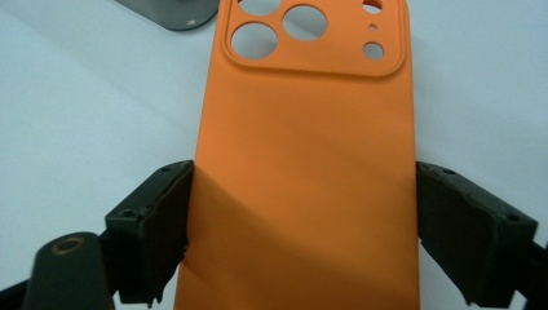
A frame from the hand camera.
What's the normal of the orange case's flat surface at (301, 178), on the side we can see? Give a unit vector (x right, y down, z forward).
x=-0.02, y=-0.19, z=-0.98

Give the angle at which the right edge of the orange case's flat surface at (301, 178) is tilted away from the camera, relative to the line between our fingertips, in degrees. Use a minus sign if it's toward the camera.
-2

